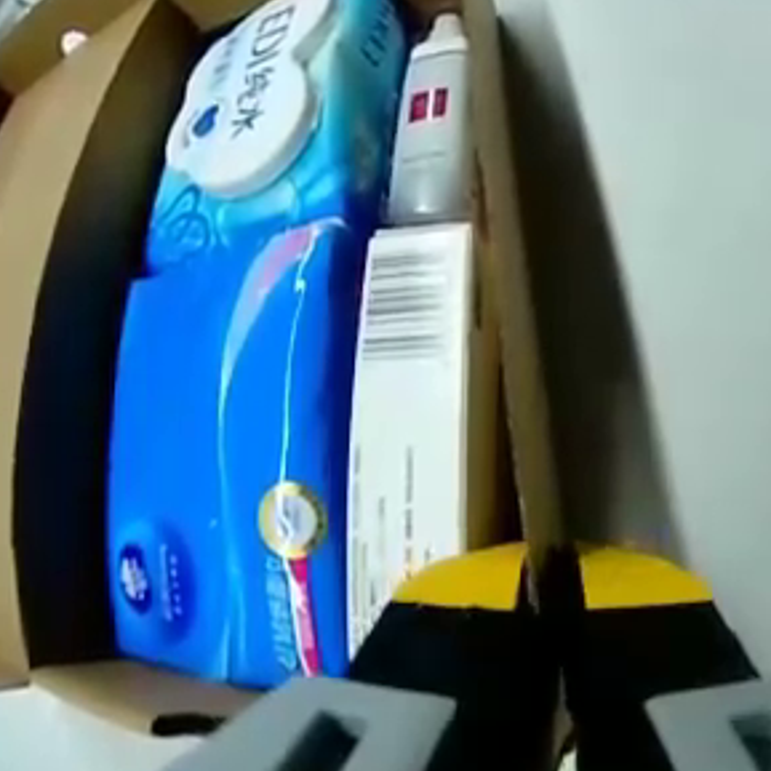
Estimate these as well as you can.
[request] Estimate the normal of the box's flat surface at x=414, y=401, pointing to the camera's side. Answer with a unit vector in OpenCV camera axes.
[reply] [-0.37, -0.24, -0.90]
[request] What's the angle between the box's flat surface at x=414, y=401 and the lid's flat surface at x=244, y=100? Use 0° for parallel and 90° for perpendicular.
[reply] 4°
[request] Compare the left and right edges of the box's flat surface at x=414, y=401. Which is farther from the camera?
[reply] left
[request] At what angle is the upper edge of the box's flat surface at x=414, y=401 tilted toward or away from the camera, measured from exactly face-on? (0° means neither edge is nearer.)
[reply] away by 13°
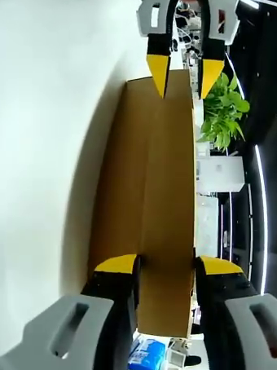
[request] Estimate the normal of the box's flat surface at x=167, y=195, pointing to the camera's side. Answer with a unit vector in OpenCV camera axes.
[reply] [-0.42, -0.34, -0.84]
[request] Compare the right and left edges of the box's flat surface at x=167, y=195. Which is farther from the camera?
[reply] left
